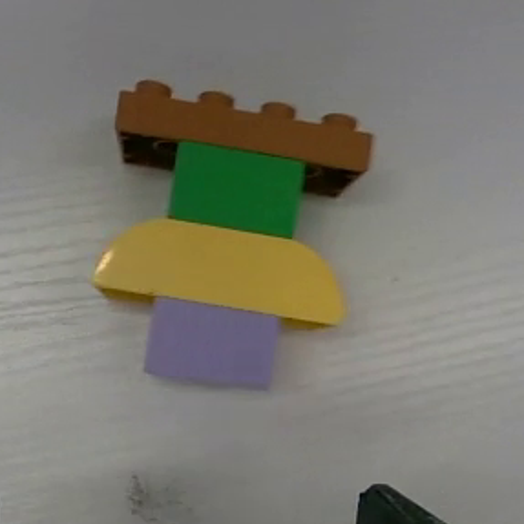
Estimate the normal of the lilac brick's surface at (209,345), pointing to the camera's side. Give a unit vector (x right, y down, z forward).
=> [0.12, -0.09, -0.99]
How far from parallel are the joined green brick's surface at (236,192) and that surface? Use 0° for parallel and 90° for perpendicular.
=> 3 deg
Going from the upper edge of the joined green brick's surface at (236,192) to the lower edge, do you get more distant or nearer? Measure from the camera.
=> nearer
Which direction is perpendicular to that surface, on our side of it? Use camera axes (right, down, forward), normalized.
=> [0.12, -0.13, -0.98]
